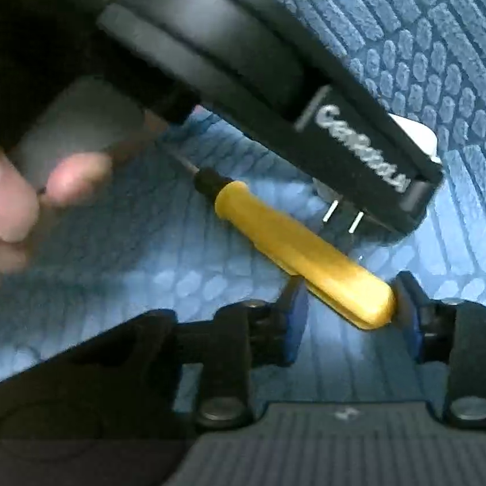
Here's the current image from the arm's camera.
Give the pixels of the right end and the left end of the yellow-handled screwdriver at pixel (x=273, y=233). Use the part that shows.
(x=391, y=319) and (x=159, y=141)
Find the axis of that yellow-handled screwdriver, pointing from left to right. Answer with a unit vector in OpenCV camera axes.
[0.62, 0.52, -0.58]
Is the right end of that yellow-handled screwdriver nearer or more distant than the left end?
nearer
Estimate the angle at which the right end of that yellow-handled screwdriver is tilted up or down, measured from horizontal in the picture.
38 degrees down
